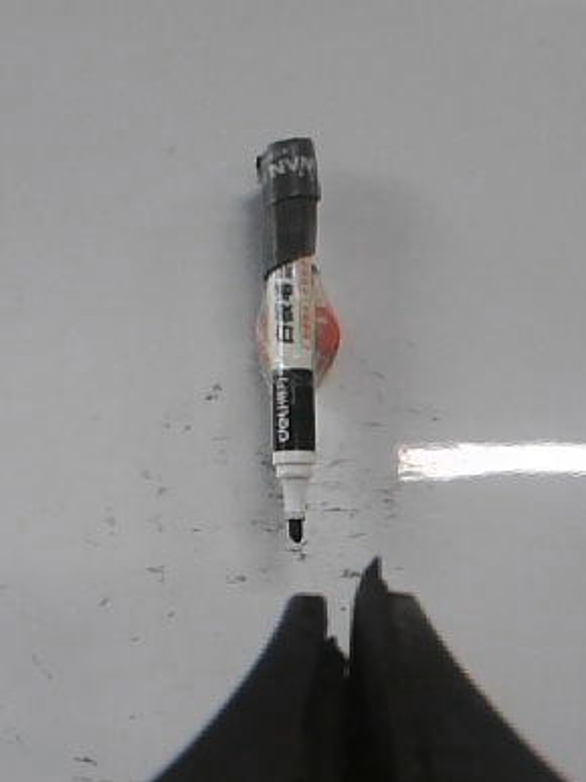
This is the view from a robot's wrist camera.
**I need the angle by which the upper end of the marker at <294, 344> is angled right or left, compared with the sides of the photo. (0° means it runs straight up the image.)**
0°.

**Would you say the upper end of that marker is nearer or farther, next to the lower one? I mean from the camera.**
Farther.

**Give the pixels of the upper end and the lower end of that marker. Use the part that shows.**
<294, 138> and <293, 542>

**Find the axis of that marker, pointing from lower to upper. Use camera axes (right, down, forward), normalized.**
x=0.00, y=-0.99, z=0.13

